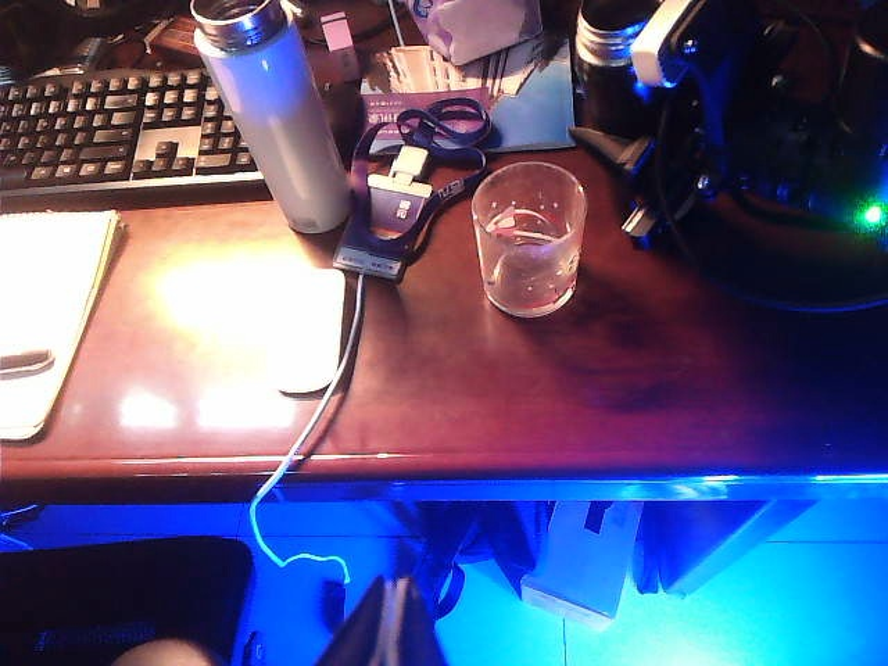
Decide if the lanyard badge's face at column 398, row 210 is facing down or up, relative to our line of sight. Up
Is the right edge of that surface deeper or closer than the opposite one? Closer
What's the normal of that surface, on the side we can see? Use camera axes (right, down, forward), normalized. [-0.12, -0.47, -0.87]
